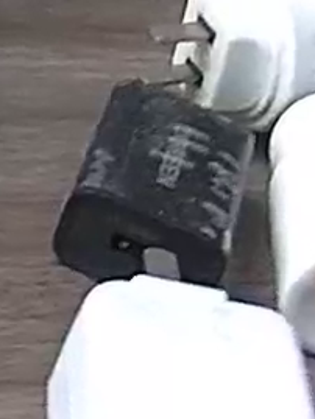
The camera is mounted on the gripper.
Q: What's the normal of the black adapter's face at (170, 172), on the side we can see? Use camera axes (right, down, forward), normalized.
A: x=0.32, y=-0.73, z=-0.61
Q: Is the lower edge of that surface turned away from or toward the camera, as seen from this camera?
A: toward
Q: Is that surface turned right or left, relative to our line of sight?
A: right
